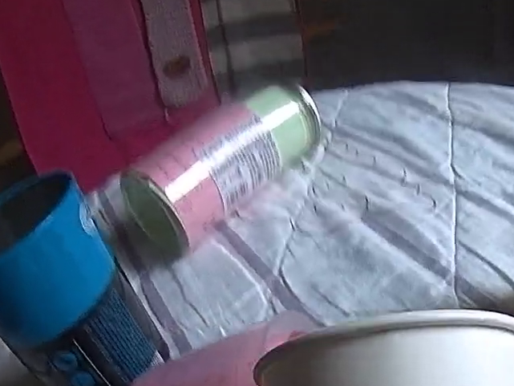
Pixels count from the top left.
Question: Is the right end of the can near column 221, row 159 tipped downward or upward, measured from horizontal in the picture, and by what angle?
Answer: 36 deg up

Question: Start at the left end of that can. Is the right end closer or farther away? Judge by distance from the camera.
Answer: farther away

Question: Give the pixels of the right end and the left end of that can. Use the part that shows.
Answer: column 312, row 99 and column 135, row 225

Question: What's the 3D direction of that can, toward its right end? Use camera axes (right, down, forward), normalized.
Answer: [0.69, -0.54, 0.47]

